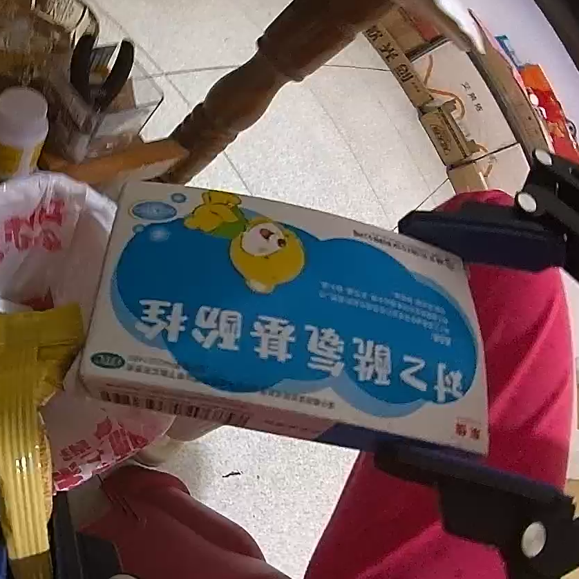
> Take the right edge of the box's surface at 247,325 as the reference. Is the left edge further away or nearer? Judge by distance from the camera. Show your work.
Normal (right, down, forward): [0.28, -0.55, -0.79]
Result: Nearer
